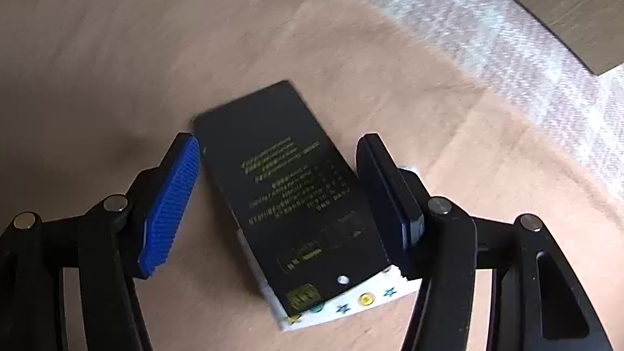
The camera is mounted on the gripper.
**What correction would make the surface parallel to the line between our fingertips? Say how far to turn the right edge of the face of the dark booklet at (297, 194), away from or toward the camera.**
turn it away from the camera by 12 degrees

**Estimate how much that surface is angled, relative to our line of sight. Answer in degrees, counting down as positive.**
-11

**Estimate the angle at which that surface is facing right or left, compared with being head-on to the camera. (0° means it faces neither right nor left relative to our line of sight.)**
left by 8 degrees

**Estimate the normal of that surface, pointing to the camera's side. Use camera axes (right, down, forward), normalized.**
(-0.10, -0.25, -0.96)

